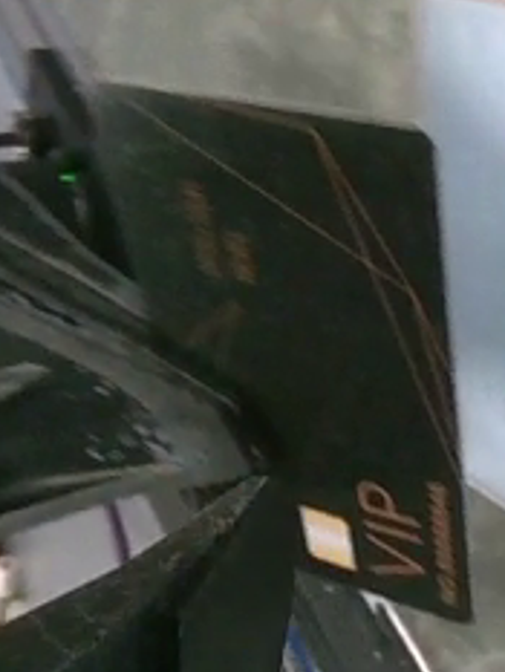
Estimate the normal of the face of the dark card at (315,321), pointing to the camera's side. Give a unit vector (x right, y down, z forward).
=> x=-0.58, y=0.52, z=-0.63
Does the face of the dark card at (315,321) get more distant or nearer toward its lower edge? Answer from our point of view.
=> More distant.
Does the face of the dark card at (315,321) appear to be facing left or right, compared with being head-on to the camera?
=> Left.
